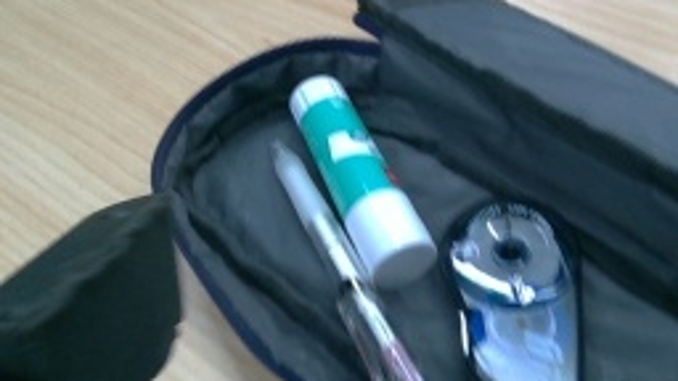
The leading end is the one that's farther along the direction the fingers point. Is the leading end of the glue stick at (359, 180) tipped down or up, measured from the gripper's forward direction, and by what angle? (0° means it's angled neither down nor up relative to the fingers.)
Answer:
33° up
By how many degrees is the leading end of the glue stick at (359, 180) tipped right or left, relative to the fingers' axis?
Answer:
28° left
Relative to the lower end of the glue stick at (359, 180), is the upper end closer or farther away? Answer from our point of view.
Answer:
Farther away
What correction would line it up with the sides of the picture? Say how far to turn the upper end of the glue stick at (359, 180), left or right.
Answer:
Turn it 28° right
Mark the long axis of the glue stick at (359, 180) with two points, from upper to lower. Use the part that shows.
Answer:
(307, 80) and (411, 280)
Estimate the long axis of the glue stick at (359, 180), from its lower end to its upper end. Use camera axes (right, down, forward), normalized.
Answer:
[-0.35, -0.72, 0.60]
